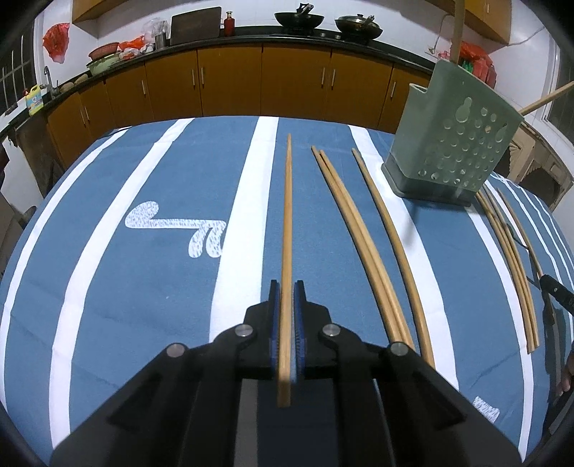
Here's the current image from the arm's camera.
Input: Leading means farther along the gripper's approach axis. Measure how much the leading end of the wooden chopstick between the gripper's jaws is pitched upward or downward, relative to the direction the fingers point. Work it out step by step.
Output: Ends: upper (289, 133); lower (283, 407)
Axis, lower to upper (right, down, forward): (0.02, -0.77, 0.63)
Fingers: (-0.01, -0.26, 0.97)
Result: 36° up
